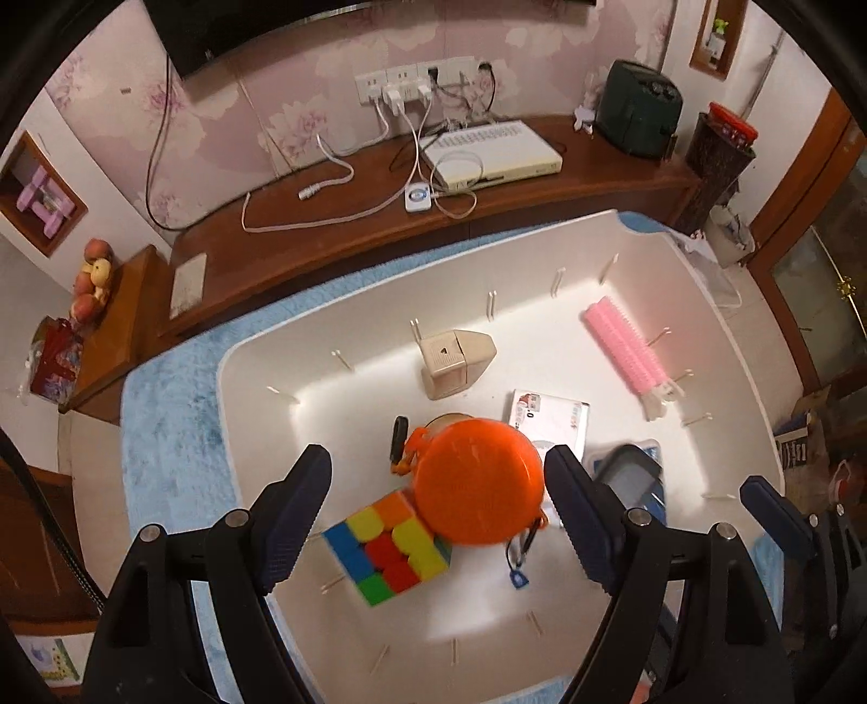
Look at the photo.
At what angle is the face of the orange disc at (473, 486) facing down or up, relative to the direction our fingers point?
Up by 26 degrees
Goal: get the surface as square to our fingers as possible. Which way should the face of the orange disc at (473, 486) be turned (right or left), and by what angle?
Turn it right by 15 degrees
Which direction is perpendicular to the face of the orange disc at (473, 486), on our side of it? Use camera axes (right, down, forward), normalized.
(-0.22, -0.22, -0.95)
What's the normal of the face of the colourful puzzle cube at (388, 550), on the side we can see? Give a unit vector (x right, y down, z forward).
(-0.08, -0.37, -0.93)
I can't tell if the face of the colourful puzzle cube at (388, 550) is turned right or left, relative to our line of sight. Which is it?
Left
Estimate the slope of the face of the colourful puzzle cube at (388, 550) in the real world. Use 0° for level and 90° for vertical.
0 degrees
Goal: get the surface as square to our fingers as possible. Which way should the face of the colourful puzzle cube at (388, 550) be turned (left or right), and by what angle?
Turn it right by 6 degrees
